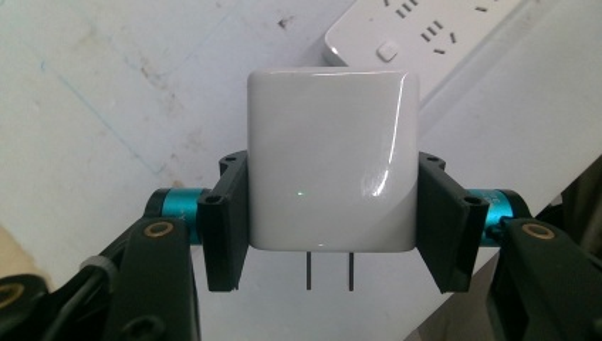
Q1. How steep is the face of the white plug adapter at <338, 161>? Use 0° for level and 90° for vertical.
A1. 3 degrees

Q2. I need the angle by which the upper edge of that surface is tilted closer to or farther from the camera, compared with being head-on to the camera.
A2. 1 degree closer to the camera

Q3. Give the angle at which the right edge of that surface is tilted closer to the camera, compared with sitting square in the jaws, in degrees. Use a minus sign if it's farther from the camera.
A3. 3

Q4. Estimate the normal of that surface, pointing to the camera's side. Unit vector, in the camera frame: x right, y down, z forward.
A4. (-0.05, 0.05, -1.00)

